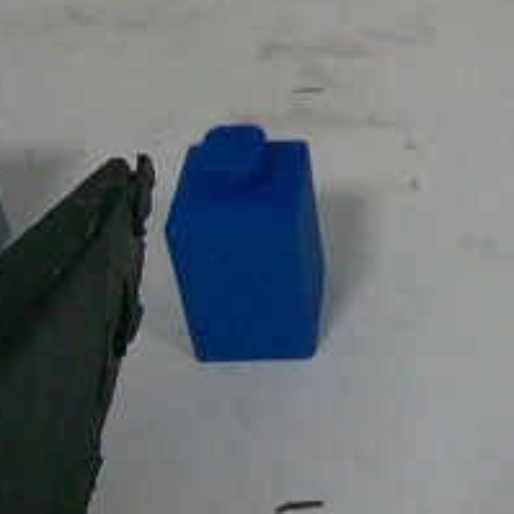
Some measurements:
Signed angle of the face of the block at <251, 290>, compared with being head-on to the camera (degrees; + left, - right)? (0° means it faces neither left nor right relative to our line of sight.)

8

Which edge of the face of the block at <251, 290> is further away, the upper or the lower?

the lower edge

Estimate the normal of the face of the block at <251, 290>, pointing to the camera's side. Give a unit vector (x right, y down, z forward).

x=-0.09, y=0.76, z=-0.64

